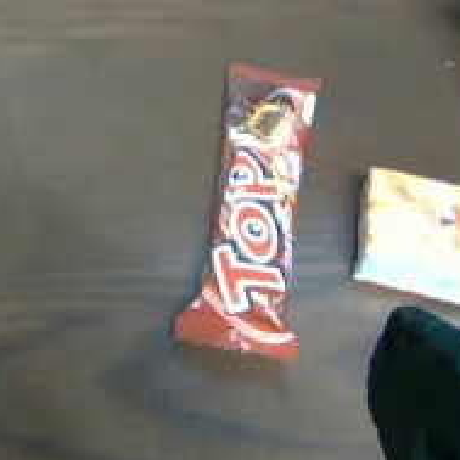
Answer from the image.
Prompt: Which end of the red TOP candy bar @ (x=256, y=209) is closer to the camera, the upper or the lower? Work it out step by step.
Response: Ends: upper (x=279, y=71); lower (x=231, y=352)
Axis, lower to upper (right, down, forward): (0.18, -0.86, 0.48)
Result: Lower

